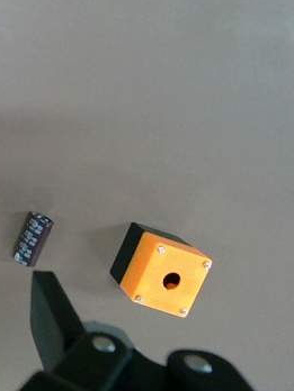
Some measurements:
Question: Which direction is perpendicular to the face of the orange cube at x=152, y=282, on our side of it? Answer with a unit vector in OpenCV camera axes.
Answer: [0.45, 0.29, -0.84]

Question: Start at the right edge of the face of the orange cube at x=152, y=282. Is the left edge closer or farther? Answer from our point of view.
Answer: Closer

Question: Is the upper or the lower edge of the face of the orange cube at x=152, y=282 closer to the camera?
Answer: Upper

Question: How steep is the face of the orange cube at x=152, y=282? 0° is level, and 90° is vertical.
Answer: 2°

